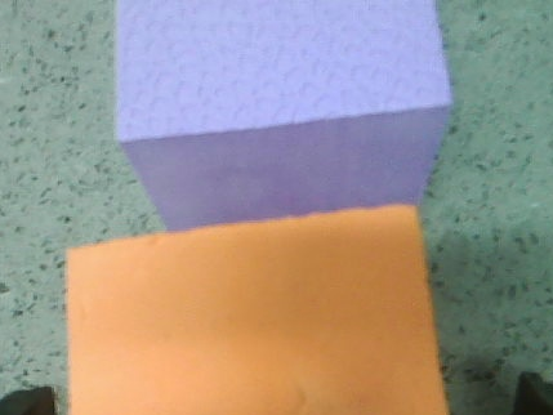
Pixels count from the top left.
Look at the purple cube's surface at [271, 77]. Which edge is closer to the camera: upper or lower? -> The lower edge.
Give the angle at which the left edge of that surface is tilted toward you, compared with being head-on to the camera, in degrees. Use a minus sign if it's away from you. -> -7
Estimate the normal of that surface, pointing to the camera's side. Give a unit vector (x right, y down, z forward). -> (-0.09, -0.42, -0.90)
